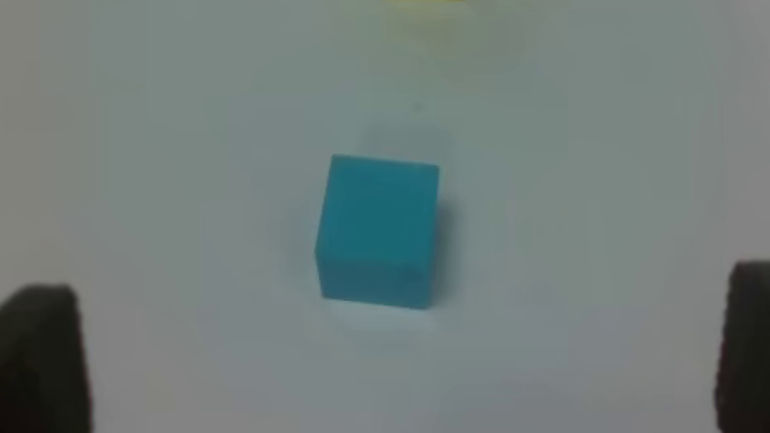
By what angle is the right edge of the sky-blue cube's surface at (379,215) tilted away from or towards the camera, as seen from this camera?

Towards by 4°.

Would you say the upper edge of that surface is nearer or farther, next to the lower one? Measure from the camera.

Farther.

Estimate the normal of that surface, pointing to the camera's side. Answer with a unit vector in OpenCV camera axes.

[-0.05, -0.43, -0.90]

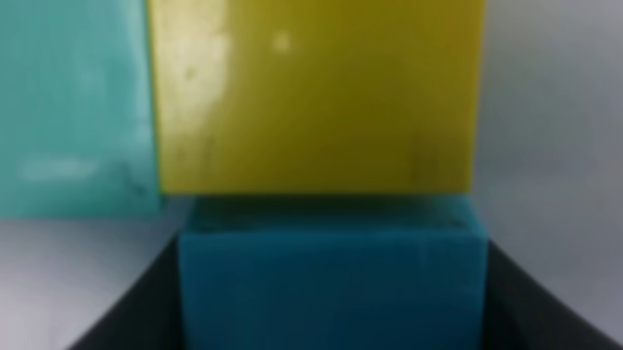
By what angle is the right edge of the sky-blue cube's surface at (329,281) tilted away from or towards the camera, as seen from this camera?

Away by 3°.

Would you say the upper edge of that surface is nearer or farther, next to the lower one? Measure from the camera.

Nearer.

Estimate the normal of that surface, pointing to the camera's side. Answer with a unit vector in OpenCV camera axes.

[0.02, 0.39, -0.92]

